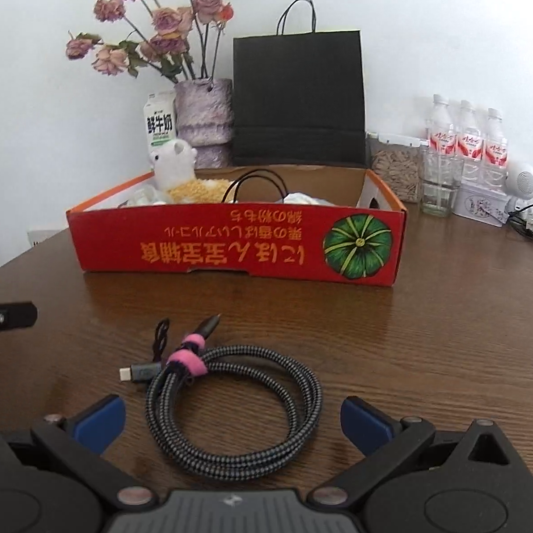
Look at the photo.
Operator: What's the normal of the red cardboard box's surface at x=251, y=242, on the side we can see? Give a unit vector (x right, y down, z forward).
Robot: [-0.14, 0.48, -0.87]
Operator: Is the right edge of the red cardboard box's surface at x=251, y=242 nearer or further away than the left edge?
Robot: Nearer.
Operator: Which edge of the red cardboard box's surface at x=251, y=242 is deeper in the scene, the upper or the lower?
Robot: Lower.
